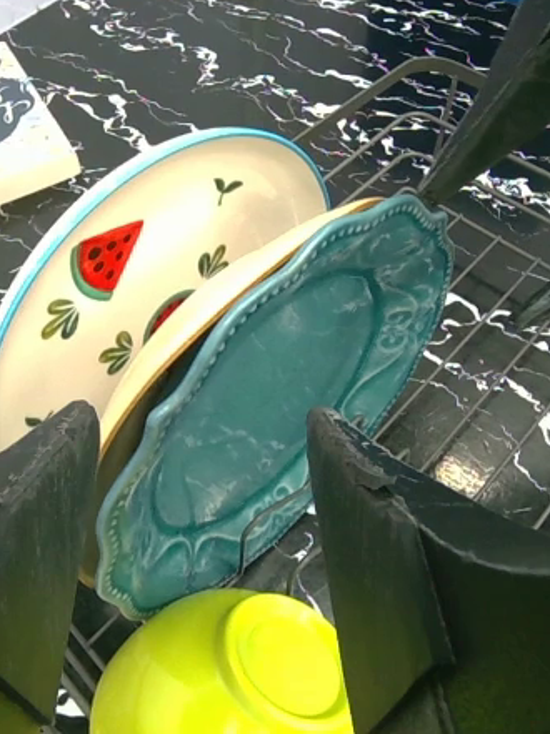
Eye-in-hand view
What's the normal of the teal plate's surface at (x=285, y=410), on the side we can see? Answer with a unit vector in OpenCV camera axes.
(0.63, 0.56, -0.53)

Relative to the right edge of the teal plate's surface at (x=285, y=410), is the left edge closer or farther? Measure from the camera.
Closer.

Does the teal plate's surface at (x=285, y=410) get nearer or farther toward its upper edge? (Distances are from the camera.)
Nearer.

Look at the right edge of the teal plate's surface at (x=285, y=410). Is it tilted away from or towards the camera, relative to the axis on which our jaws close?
Away.

